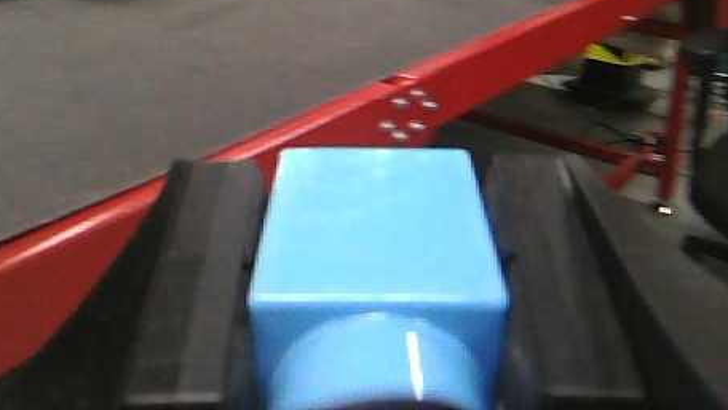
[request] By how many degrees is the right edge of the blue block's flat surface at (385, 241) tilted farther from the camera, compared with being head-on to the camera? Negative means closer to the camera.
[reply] 7
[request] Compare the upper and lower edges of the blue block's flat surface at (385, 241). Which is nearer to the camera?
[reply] the lower edge
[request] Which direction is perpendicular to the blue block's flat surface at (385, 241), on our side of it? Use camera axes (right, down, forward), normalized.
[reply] x=0.06, y=-0.84, z=-0.54
